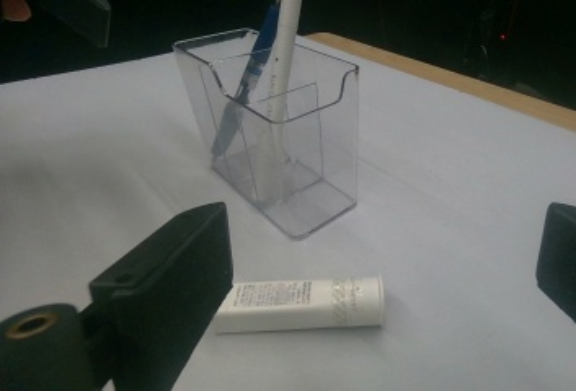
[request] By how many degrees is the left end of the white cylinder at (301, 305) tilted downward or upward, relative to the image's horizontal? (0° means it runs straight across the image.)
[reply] 3 degrees downward
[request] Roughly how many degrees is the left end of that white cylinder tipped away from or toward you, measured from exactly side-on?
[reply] 10 degrees away from me
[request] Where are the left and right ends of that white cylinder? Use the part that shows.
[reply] (213, 309) and (384, 301)
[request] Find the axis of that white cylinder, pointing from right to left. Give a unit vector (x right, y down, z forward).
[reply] [-0.98, 0.06, 0.19]
